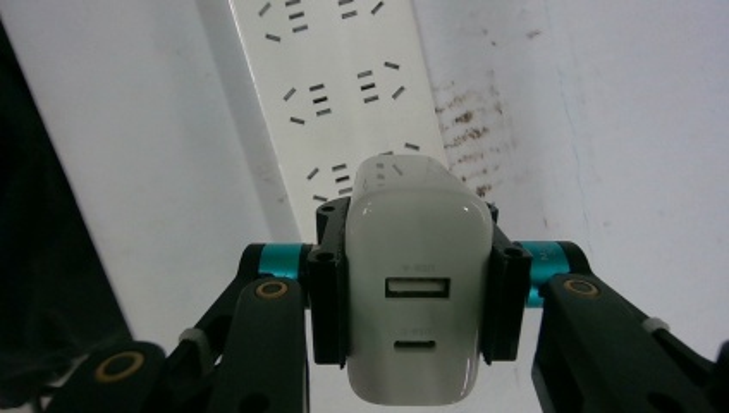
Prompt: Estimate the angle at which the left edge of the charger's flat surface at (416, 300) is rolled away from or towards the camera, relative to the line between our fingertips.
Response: 1° away.

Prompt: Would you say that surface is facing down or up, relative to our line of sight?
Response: Down.

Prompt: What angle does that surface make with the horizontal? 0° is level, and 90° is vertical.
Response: 5°.

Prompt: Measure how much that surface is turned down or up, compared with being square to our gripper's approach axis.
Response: 2° up.

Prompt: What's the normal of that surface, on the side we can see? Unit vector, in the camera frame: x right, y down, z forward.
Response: (0.00, 0.27, -0.96)

